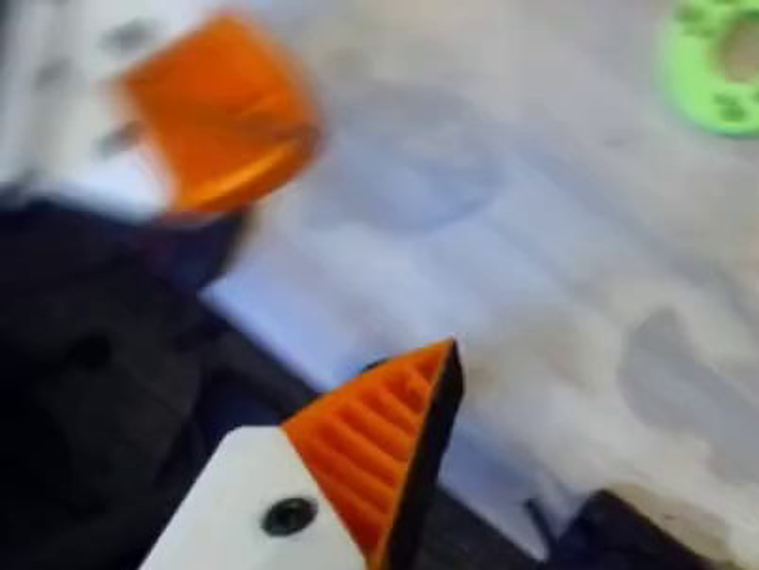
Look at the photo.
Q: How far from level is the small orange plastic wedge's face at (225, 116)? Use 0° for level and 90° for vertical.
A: 18 deg
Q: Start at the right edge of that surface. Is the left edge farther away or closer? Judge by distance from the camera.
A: farther away
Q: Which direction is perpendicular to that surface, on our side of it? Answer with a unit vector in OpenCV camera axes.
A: (-0.27, -0.05, -0.96)
